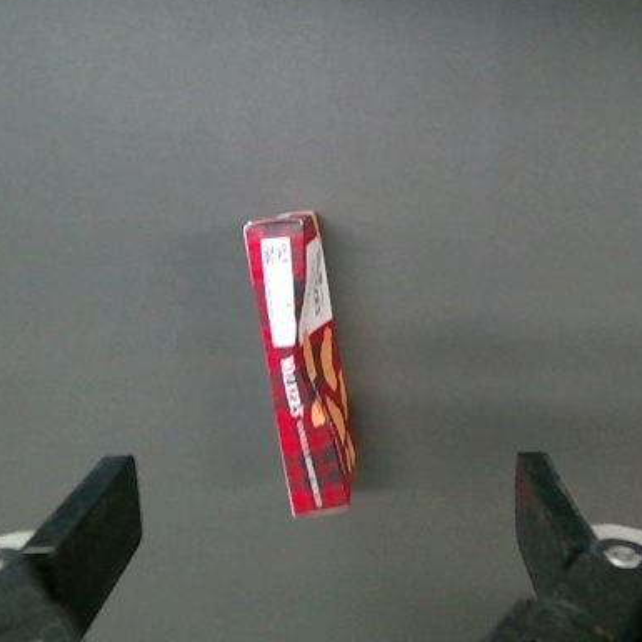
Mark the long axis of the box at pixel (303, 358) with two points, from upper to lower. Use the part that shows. (283, 214) and (324, 511)
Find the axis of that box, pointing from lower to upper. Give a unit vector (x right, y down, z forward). (-0.13, -0.96, -0.24)
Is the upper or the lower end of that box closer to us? the upper end
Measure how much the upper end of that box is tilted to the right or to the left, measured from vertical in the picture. to the left by 8°
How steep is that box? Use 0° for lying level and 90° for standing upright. 2°
